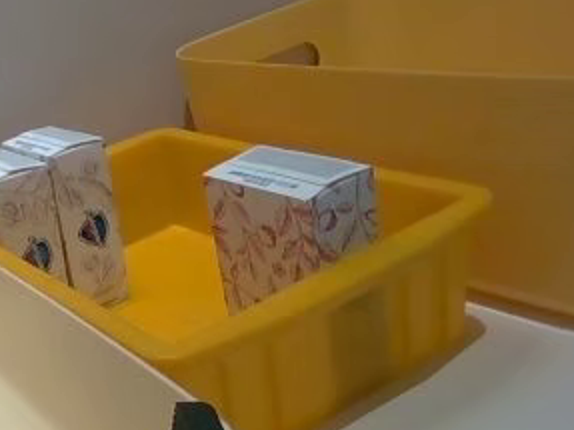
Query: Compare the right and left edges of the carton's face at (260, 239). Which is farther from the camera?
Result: the left edge
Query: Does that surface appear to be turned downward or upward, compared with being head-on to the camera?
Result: downward
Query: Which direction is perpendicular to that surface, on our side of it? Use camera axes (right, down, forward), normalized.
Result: x=-0.67, y=0.44, z=-0.60
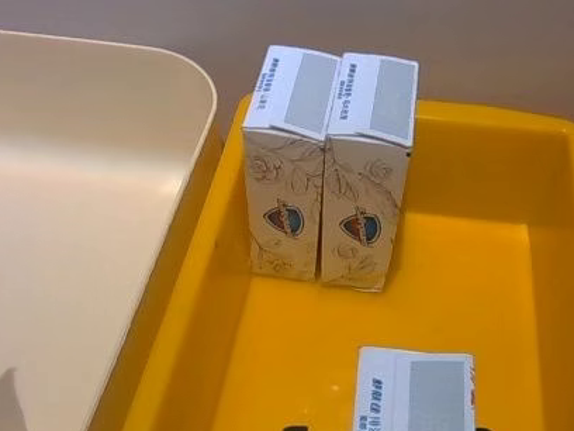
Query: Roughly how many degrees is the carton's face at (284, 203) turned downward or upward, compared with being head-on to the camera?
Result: downward by 44°
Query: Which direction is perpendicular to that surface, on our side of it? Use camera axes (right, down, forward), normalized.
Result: x=-0.21, y=0.70, z=-0.68
